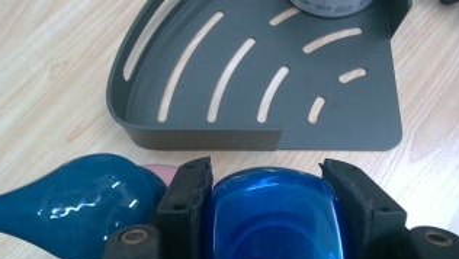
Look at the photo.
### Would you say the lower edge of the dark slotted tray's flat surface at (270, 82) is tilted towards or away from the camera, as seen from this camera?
towards

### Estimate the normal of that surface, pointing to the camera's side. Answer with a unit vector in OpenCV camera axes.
[-0.05, -0.39, -0.92]

